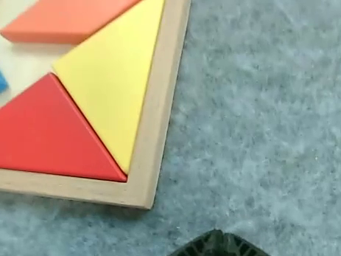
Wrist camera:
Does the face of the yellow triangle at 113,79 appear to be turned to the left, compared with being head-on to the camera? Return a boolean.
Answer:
True
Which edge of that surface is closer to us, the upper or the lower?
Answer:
The lower edge.
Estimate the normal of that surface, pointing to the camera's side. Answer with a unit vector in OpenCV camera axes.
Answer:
[-0.28, -0.36, -0.89]
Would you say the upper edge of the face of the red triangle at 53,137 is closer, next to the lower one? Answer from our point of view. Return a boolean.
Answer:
False
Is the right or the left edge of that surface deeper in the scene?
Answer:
The left edge.
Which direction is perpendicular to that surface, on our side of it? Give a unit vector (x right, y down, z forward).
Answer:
[-0.30, -0.33, -0.89]
